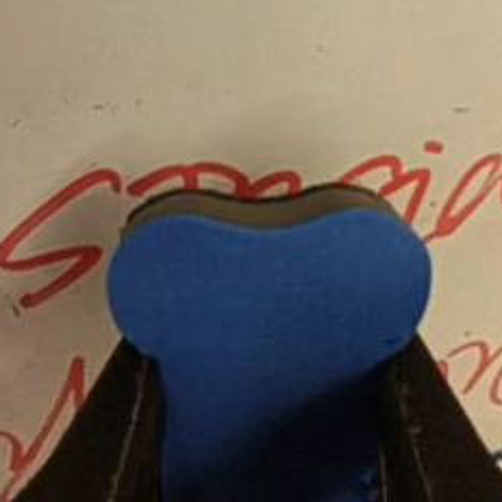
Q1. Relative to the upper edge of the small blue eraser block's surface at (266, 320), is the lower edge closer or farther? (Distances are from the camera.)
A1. farther

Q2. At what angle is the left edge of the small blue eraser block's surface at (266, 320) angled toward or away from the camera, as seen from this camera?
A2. toward the camera by 4 degrees

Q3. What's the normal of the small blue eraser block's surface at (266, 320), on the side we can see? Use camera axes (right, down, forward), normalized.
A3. (0.04, 0.32, -0.95)

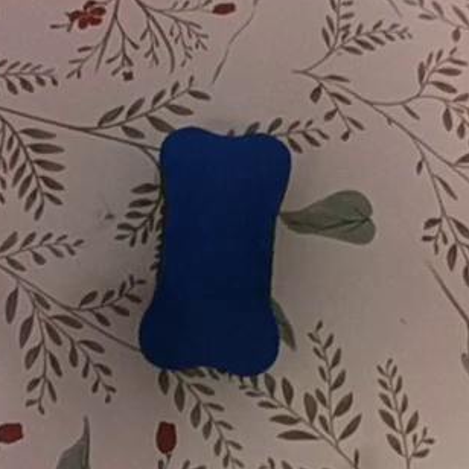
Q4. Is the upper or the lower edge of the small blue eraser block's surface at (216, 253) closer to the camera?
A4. the lower edge

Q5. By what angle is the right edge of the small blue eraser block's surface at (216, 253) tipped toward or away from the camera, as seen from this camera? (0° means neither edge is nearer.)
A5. away from the camera by 2 degrees

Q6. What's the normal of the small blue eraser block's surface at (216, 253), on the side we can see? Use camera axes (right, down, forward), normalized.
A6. (0.07, -0.22, -0.97)

